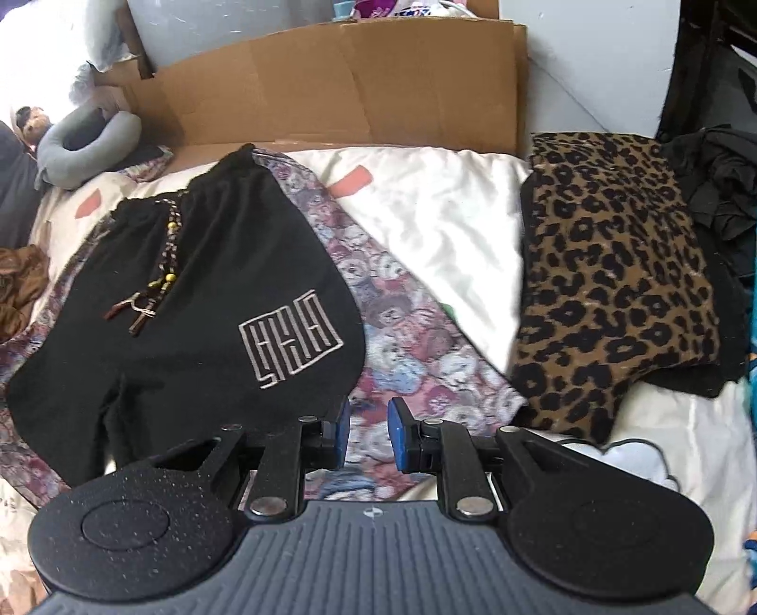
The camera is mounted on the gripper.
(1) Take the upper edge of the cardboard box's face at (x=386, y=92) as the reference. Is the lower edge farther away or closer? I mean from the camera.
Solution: farther away
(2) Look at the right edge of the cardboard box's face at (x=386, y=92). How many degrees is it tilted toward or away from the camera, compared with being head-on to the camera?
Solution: 25 degrees toward the camera
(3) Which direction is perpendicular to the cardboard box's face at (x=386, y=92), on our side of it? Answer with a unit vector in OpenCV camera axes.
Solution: (-0.40, 0.84, -0.38)
